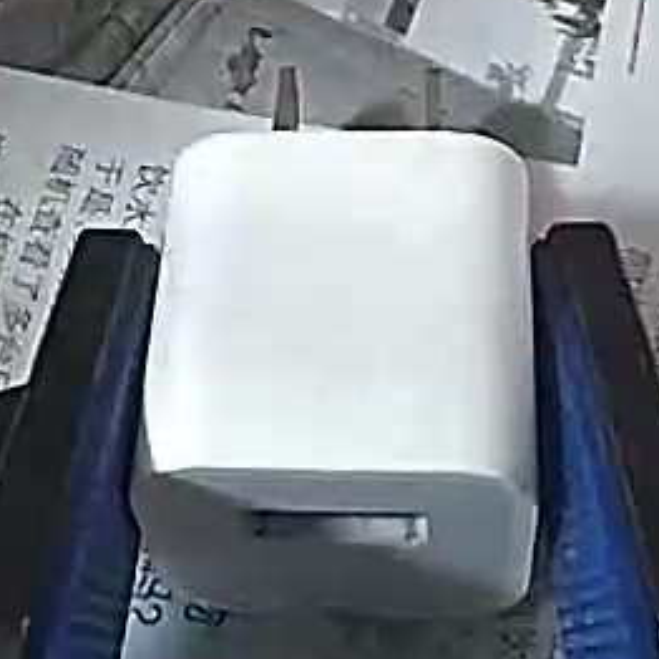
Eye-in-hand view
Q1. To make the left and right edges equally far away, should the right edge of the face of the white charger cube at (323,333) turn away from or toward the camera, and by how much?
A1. turn it 6 degrees away from the camera

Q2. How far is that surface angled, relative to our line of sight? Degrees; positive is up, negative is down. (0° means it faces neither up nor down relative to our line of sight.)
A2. 25

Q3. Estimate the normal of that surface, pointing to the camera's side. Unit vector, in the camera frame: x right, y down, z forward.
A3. x=-0.09, y=-0.42, z=-0.90

